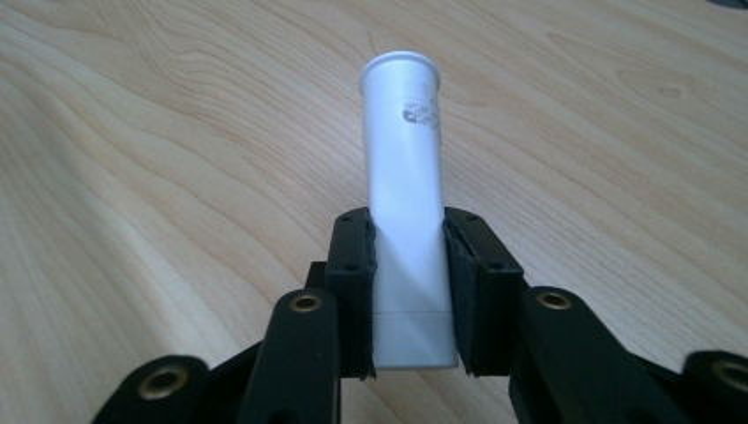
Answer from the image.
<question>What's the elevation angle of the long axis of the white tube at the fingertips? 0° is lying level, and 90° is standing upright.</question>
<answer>10 degrees.</answer>
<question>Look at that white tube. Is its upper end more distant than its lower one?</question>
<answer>Yes.</answer>
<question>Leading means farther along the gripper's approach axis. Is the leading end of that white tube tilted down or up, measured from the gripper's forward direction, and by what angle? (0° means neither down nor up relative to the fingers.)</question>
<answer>Up by 54 degrees.</answer>
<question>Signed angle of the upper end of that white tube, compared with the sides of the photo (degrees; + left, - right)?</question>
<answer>3</answer>
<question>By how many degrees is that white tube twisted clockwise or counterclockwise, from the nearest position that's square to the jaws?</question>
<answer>Counterclockwise by 2 degrees.</answer>
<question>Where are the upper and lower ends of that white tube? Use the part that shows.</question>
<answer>(398, 51) and (414, 367)</answer>
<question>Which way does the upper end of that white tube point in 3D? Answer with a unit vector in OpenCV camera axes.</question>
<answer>x=-0.02, y=-0.95, z=0.31</answer>
